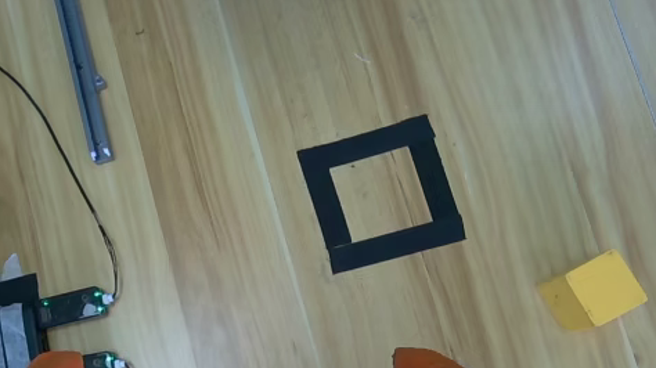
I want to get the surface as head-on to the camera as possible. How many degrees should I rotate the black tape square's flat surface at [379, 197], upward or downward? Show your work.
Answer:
Normal (right, down, forward): x=0.08, y=-0.34, z=-0.94
Result: turn it 19 degrees downward
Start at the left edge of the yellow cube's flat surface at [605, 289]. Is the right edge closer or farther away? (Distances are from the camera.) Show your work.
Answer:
Normal (right, down, forward): x=0.08, y=-0.36, z=-0.93
Result: farther away
